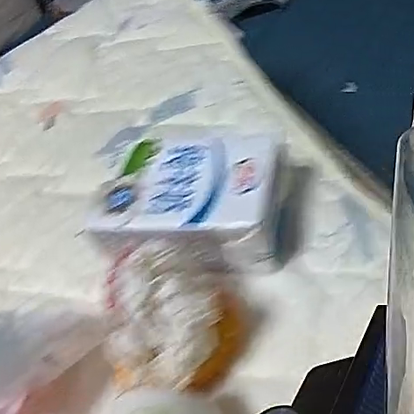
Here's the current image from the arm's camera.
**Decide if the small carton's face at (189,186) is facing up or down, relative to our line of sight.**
Up.

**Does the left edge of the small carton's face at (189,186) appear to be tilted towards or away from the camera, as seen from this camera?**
Away.

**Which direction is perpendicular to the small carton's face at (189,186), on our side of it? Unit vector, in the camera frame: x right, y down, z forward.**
[-0.32, -0.61, -0.72]

